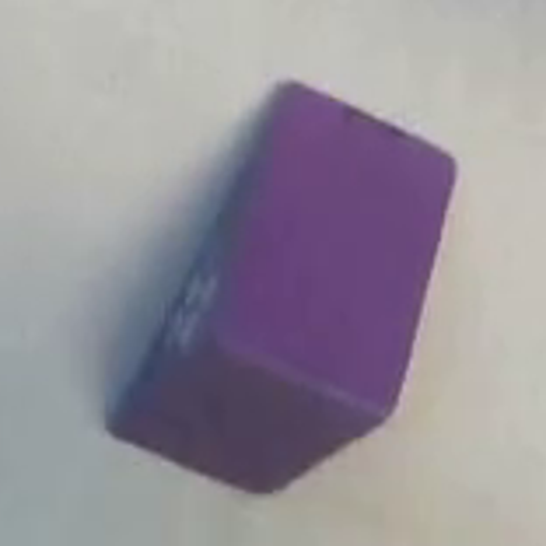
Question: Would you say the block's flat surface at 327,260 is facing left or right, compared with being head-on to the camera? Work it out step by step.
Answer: Normal (right, down, forward): x=0.34, y=-0.48, z=-0.81
Result: Right

